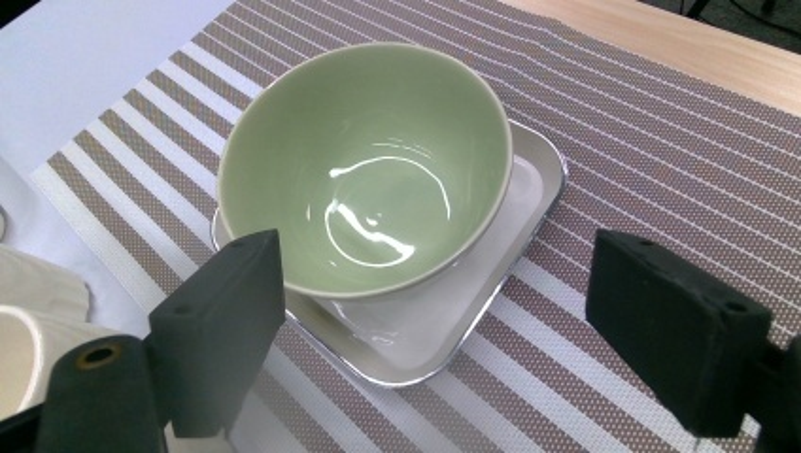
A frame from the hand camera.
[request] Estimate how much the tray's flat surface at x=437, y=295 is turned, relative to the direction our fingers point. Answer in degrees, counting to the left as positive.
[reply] 12
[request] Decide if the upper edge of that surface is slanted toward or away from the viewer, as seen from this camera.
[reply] away
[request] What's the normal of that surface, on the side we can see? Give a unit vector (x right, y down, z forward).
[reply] (-0.14, -0.41, -0.90)
